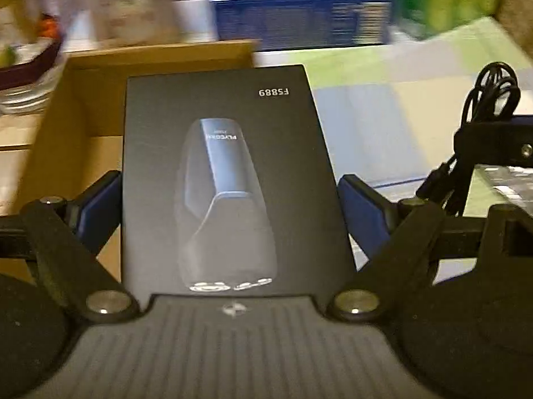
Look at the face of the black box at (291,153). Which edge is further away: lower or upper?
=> The upper edge.
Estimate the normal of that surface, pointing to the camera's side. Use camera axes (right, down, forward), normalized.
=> (0.09, -0.40, -0.91)
